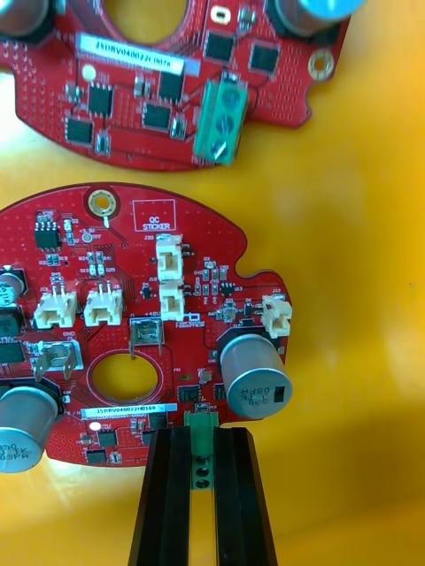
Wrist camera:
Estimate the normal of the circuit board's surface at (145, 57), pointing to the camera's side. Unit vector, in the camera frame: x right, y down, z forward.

[0.09, 0.43, -0.90]

